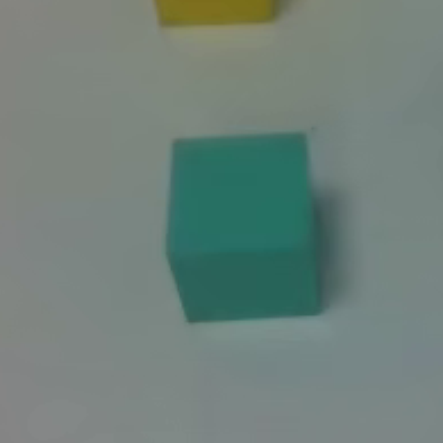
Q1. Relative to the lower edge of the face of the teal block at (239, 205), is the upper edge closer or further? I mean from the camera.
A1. Further.

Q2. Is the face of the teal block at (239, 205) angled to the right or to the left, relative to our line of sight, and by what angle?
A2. Left by 8°.

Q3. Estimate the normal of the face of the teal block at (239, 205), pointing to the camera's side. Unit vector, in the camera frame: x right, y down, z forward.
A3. (-0.13, -0.52, -0.84)

